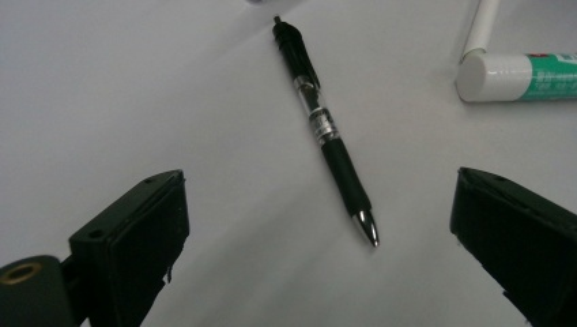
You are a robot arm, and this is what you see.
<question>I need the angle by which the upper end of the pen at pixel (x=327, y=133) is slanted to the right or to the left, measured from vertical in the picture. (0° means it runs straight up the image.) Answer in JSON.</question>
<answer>{"direction": "left", "degrees": 23}</answer>
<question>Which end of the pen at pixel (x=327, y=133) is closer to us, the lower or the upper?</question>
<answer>The lower end.</answer>
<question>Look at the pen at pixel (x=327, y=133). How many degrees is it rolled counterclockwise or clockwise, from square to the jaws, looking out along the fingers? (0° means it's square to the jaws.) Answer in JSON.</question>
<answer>{"direction": "CCW", "degrees": 23}</answer>
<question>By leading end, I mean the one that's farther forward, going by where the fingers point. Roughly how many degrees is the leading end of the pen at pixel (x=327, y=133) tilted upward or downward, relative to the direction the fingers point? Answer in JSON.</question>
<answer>{"direction": "up", "degrees": 49}</answer>
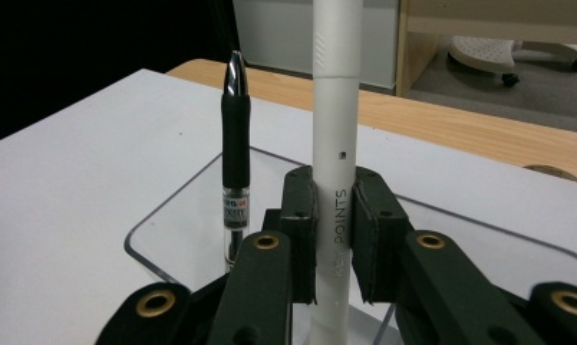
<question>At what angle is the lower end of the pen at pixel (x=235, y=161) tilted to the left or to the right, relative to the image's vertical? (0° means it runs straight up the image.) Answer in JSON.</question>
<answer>{"direction": "none", "degrees": 0}</answer>
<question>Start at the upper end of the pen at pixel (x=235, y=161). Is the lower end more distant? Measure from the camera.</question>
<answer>Yes.</answer>
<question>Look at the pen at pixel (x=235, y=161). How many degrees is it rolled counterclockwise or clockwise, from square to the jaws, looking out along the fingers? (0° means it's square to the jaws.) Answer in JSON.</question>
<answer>{"direction": "CW", "degrees": 3}</answer>
